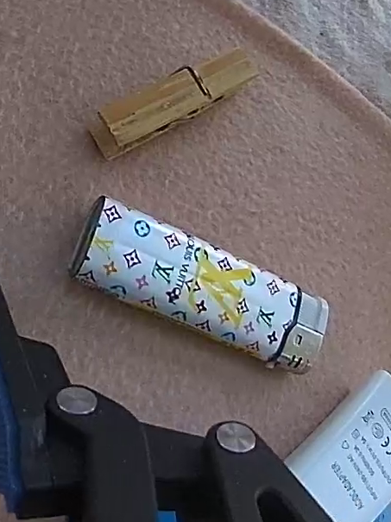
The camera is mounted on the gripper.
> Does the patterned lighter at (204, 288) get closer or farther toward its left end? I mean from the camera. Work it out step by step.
Ends: left (82, 232); right (323, 342)
Axis, right to left (right, down, forward): (-0.82, -0.38, -0.42)
Result: closer
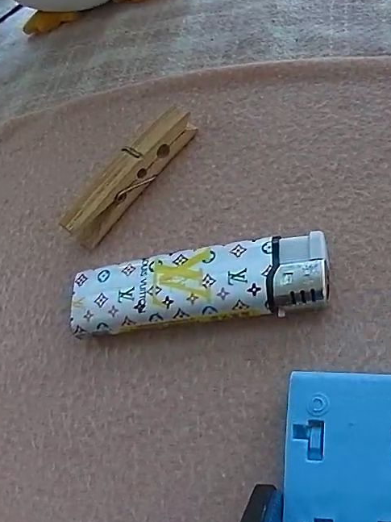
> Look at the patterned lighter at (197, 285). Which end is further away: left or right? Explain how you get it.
Ends: right (328, 267); left (68, 309)
Axis, left to right (right, down, forward): (0.94, -0.15, -0.30)
Result: left
